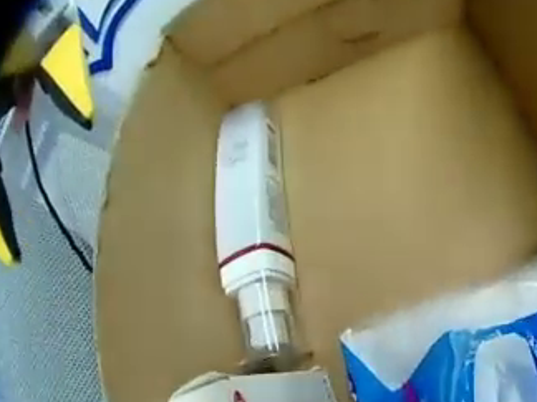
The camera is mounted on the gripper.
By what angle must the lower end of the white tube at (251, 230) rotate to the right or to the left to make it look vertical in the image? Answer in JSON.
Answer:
{"turn": "left", "degrees": 6}
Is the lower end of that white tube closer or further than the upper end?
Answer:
Closer.
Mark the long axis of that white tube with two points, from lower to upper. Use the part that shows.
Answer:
(275, 356) and (250, 102)
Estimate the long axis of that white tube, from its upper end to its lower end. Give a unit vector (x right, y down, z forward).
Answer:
[0.11, 0.86, -0.49]
